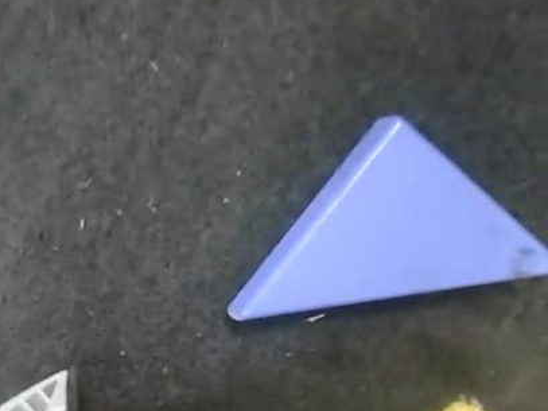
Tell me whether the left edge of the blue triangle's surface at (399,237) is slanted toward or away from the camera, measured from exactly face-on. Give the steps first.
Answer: Normal (right, down, forward): [0.34, 0.08, -0.94]
Result: toward
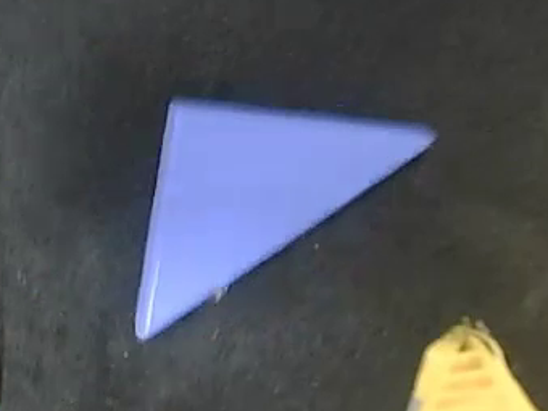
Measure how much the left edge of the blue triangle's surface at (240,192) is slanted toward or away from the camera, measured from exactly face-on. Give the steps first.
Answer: Normal (right, down, forward): [0.23, 0.11, -0.97]
Result: toward by 11 degrees
